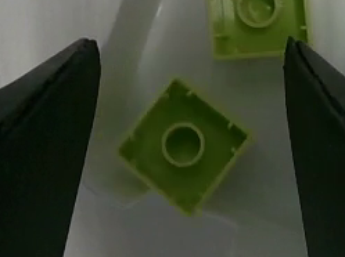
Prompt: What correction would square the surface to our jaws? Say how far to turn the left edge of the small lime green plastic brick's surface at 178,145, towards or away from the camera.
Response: Turn it towards the camera by 8 degrees.

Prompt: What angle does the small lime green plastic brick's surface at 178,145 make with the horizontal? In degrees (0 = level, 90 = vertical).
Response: 10 degrees.

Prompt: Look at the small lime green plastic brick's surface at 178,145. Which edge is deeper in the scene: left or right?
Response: The left edge.

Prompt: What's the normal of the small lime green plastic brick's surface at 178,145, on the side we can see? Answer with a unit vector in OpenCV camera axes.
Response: x=-0.21, y=0.01, z=-0.98

